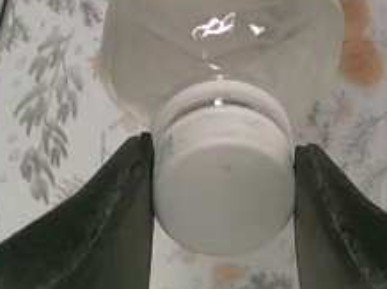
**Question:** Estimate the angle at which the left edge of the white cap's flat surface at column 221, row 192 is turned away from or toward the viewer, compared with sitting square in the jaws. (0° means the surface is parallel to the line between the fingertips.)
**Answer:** toward by 3 deg

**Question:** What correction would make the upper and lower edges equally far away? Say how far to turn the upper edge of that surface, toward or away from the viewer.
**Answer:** turn it away from the viewer by 34 deg

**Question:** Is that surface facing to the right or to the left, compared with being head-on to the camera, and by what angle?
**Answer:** right by 2 deg

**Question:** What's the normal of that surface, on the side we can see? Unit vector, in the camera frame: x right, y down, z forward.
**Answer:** (-0.01, 0.50, -0.86)

